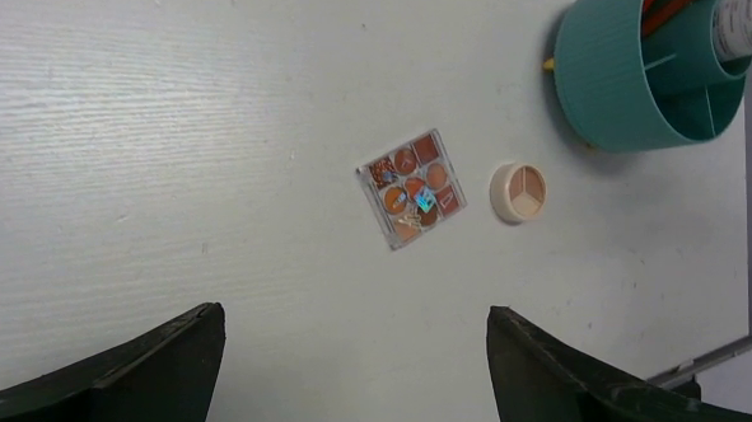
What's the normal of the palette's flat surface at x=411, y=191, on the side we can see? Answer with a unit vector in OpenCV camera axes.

(0.49, -0.02, -0.87)

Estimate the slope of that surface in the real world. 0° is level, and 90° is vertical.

1 degree

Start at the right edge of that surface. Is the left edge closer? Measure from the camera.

yes

